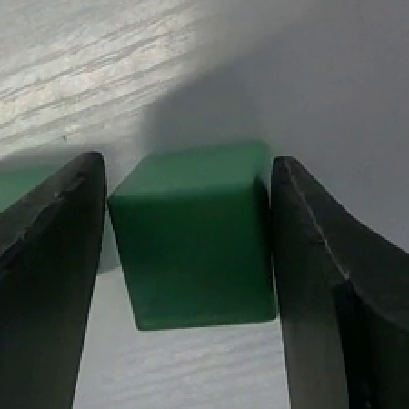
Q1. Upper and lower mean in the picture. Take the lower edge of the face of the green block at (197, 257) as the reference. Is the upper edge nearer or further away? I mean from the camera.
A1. nearer

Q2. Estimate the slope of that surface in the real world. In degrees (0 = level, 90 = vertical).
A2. 3 deg

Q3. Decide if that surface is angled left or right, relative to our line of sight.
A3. left

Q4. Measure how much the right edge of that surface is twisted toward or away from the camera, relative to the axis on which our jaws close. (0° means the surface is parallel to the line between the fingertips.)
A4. 9 deg toward the camera

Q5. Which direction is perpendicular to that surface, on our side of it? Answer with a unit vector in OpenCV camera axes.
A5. (-0.17, 0.41, -0.90)

